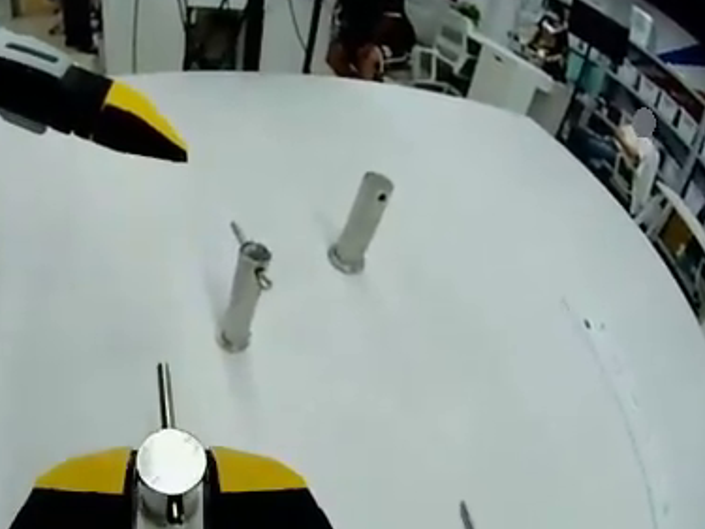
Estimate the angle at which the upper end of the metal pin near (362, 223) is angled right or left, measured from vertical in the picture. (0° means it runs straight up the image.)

right by 23 deg

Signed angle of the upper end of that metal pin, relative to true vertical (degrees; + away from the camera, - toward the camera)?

1

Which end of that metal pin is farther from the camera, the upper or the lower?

lower

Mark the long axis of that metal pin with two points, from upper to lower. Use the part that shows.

(382, 174) and (340, 270)

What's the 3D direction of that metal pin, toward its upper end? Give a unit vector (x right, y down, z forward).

(0.37, -0.71, -0.61)

